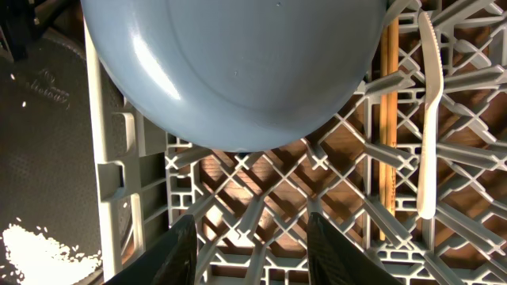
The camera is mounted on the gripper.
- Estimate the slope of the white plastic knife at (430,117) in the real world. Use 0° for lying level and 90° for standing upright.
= 1°
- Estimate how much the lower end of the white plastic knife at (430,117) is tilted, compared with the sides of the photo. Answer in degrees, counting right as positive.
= -2
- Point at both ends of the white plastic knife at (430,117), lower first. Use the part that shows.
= (426,219) and (434,9)
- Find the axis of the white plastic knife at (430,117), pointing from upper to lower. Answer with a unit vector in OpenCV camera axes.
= (0.02, 0.99, 0.10)
